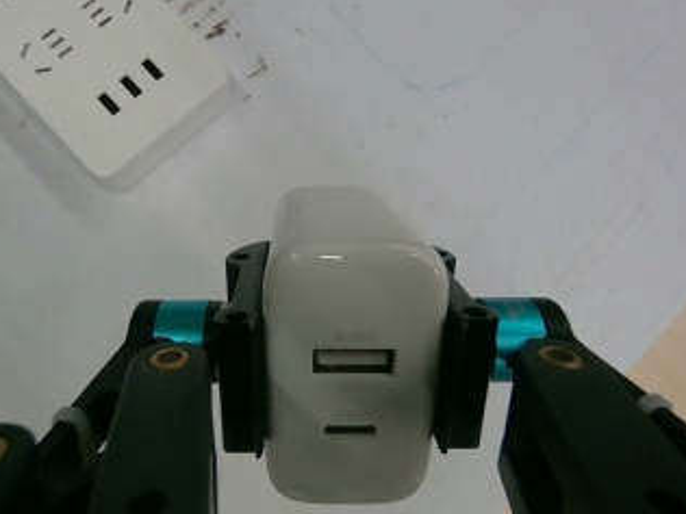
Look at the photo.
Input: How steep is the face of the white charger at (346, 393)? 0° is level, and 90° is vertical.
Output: 24°.
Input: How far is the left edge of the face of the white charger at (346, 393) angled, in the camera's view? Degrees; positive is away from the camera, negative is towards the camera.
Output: -8
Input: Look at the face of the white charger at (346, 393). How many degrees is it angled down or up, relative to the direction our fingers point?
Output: Up by 1°.
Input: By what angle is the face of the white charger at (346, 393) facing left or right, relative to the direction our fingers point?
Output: 0°.
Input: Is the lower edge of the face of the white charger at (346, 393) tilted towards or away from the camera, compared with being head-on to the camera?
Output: Away.
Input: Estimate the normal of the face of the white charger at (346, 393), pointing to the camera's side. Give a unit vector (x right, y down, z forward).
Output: (0.11, 0.31, -0.94)
